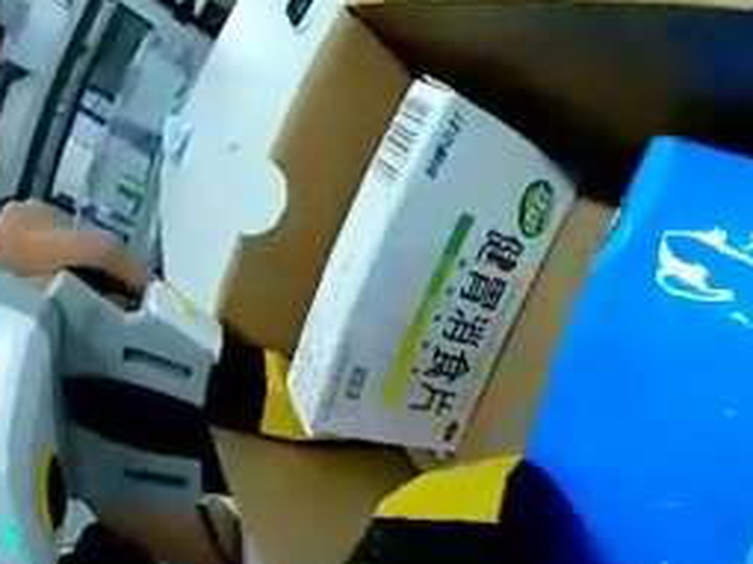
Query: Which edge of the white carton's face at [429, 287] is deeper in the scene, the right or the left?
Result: The right edge.
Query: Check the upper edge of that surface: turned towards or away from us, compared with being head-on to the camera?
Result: Towards us.
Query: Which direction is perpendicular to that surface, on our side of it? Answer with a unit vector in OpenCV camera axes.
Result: [0.35, 0.38, -0.86]
